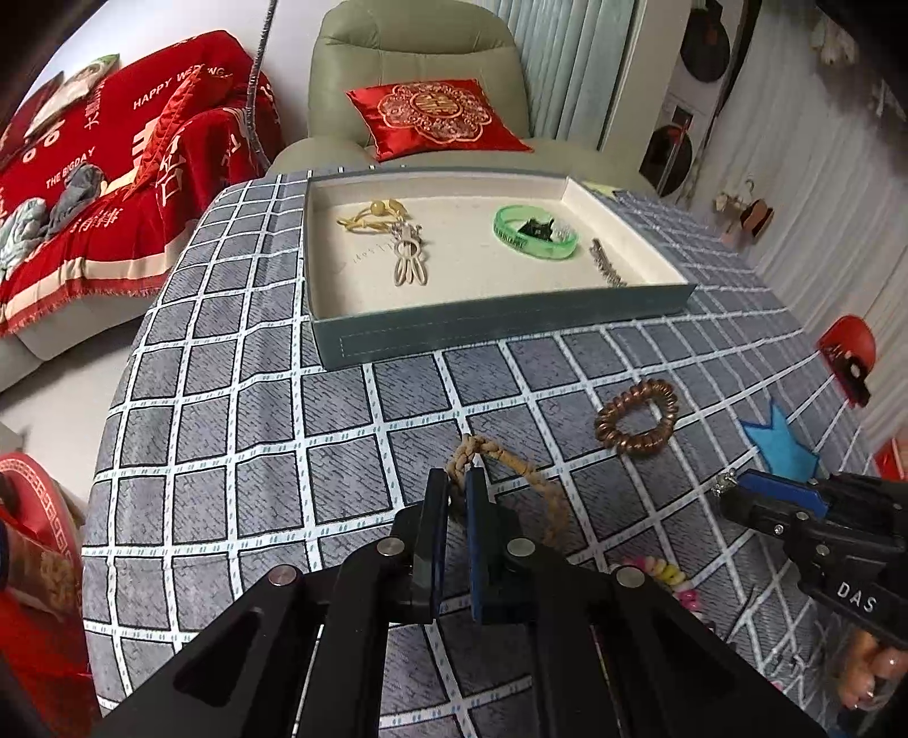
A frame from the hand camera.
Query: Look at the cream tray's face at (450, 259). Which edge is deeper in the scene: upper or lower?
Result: The upper edge.
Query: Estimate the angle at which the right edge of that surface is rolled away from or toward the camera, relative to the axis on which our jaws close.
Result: Away from the camera by 7°.
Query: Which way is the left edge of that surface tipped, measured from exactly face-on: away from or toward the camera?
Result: Toward the camera.
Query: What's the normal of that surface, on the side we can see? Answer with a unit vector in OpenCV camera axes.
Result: (0.13, -0.63, -0.77)
